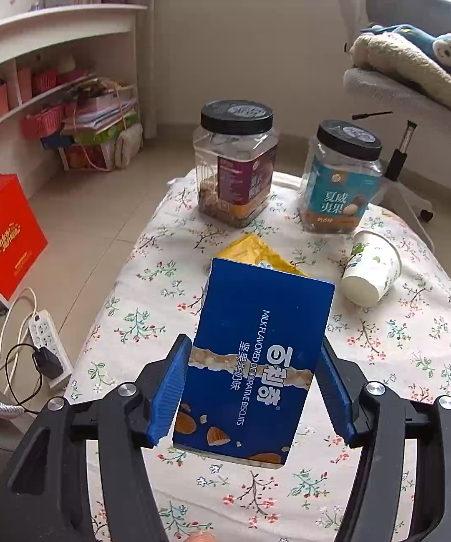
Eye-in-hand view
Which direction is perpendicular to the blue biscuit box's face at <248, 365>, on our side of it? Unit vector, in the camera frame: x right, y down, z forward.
(-0.07, -0.17, -0.98)
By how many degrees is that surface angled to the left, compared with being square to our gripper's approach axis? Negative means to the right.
-1
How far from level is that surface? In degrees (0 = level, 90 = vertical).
30 degrees
